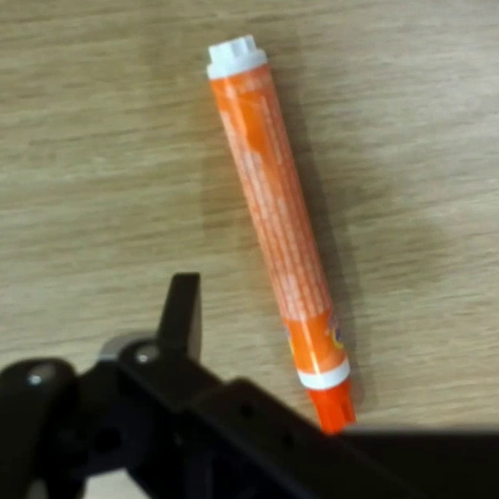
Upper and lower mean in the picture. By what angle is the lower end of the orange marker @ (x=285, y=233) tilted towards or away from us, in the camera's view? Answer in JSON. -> {"direction": "away", "degrees": 23}
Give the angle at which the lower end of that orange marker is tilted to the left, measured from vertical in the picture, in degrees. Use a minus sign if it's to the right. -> -16
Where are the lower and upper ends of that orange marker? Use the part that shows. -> (x=341, y=430) and (x=229, y=40)
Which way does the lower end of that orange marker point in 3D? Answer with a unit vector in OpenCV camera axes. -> [0.28, 0.89, 0.36]
